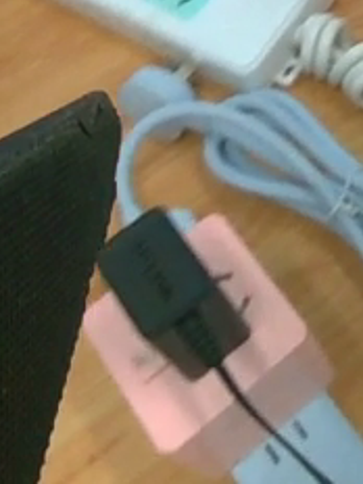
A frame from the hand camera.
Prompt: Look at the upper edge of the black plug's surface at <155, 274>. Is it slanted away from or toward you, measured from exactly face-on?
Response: Away

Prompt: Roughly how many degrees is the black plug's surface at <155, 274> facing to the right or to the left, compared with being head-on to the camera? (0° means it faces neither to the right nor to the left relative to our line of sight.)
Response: 21° left

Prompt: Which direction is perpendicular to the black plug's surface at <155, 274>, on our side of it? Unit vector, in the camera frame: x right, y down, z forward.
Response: (-0.32, -0.34, -0.88)

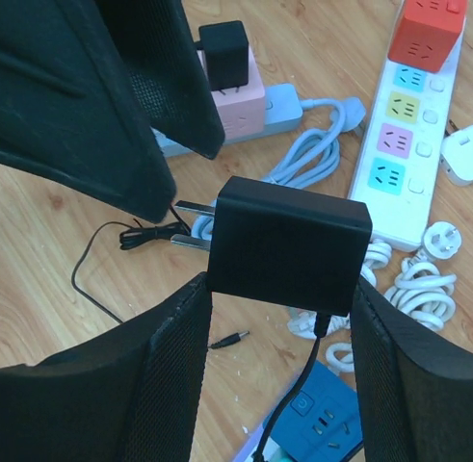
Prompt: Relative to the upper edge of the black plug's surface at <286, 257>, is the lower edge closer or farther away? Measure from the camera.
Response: Farther away

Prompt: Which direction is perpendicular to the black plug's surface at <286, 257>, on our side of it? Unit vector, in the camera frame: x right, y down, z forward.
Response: (-0.19, 0.32, -0.93)

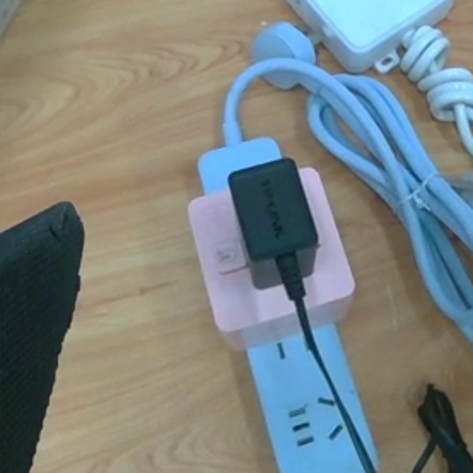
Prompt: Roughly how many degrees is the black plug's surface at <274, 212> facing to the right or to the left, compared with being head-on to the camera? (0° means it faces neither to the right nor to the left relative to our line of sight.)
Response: 2° left

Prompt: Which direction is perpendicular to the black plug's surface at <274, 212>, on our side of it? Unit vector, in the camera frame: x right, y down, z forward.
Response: (-0.09, -0.25, -0.96)

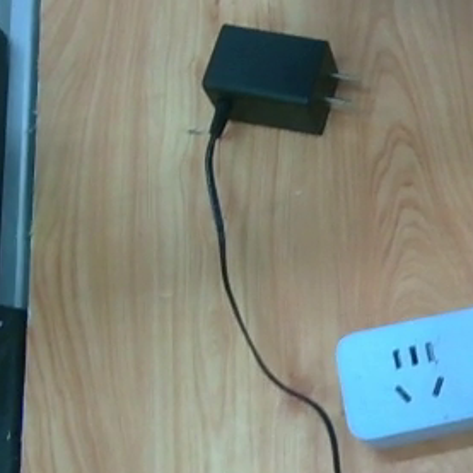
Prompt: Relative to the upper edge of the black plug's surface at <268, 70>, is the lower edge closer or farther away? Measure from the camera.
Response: Closer

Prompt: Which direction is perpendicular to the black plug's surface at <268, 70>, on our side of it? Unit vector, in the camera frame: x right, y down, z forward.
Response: (-0.32, -0.43, -0.84)

